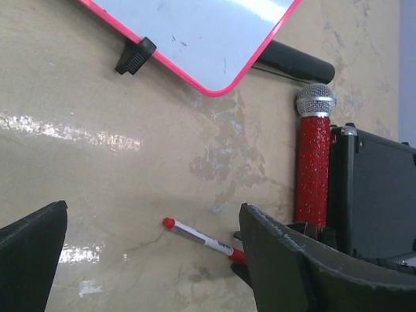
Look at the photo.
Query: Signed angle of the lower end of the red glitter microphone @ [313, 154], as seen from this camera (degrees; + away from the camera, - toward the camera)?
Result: -2
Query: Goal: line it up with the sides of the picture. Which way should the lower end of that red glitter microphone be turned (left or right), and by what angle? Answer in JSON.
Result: {"turn": "right", "degrees": 3}
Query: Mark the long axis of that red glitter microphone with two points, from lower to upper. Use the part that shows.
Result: [309, 224] and [317, 83]
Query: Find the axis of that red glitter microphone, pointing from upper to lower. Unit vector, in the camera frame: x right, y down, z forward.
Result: x=-0.05, y=1.00, z=-0.02
